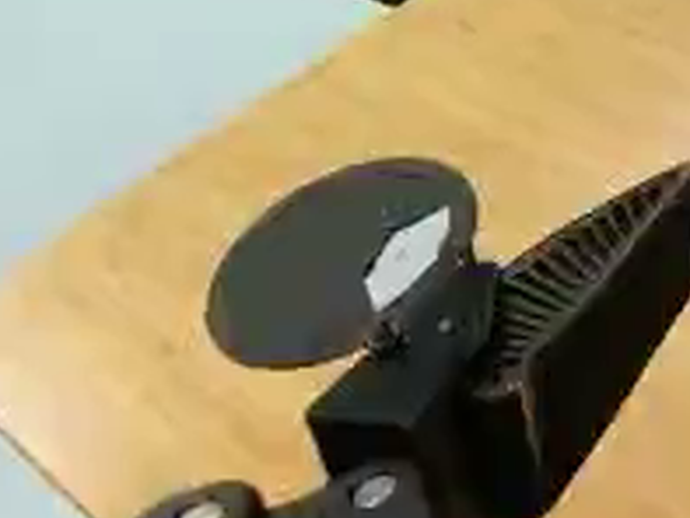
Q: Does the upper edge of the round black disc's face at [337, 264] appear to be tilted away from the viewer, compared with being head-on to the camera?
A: yes
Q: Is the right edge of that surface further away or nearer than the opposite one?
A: nearer
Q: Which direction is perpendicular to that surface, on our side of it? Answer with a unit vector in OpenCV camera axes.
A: x=-0.45, y=-0.56, z=-0.70
